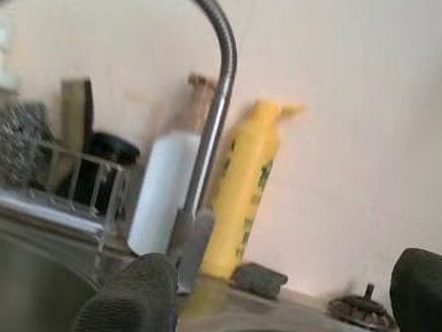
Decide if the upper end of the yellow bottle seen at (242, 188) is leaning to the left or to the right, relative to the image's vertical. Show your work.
Ends: upper (270, 96); lower (215, 276)
Result: To the right.

